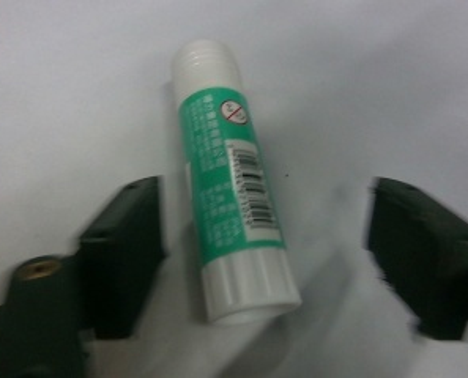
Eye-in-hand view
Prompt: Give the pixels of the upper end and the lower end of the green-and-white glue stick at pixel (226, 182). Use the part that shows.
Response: (196, 40) and (255, 321)

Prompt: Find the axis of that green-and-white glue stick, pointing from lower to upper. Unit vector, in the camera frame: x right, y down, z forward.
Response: x=-0.19, y=-0.86, z=0.47

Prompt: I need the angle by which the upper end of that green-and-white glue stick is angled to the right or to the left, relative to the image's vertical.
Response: 12 degrees to the left

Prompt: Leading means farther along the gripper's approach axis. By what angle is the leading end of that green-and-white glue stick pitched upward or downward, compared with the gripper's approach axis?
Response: 44 degrees upward

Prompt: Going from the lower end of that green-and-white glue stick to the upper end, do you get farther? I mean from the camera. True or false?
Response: true

